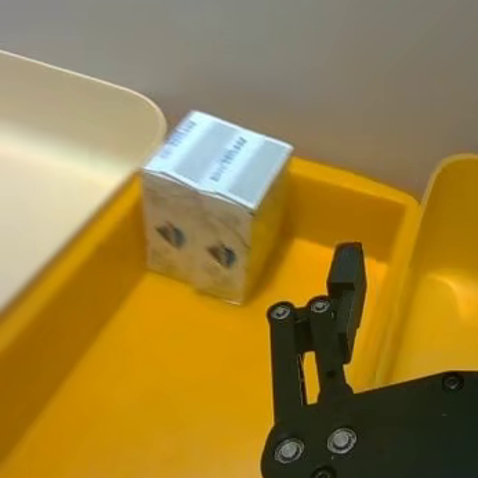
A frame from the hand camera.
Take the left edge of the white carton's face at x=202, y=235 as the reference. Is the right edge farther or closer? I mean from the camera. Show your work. Normal (right, down, forward): (-0.51, 0.65, -0.56)
Result: closer
